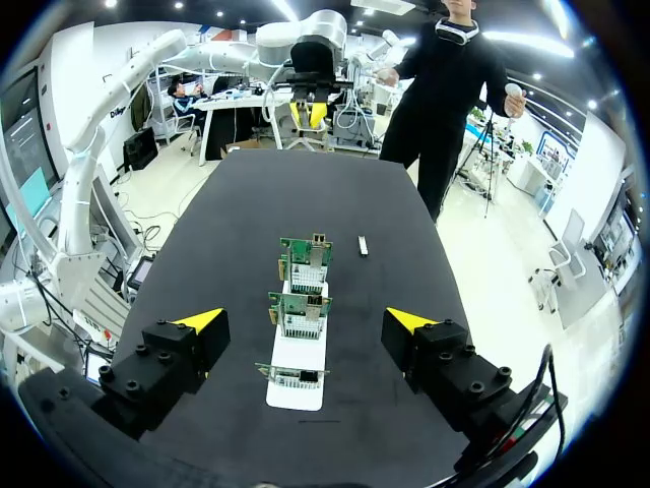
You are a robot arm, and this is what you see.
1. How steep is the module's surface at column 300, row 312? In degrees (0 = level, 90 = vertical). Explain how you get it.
Normal (right, down, forward): (-0.13, 0.69, -0.72)
Up: (0.09, -0.66, -0.75)
Result: 86 degrees
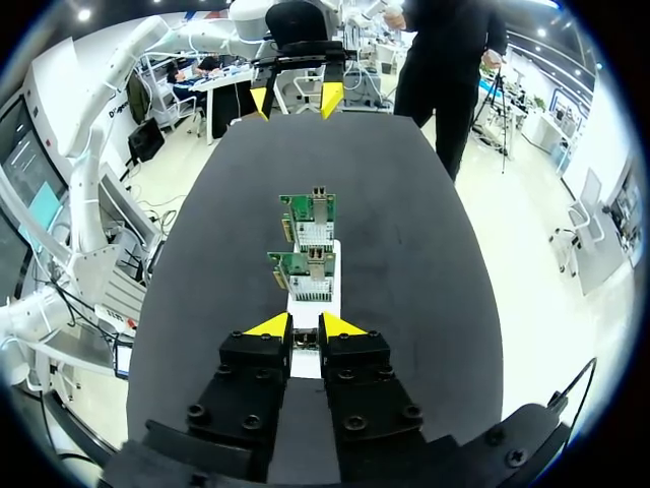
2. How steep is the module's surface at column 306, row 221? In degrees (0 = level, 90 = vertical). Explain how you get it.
Normal (right, down, forward): (-0.04, 0.81, -0.59)
Up: (-0.04, -0.53, -0.85)
Result: 86 degrees
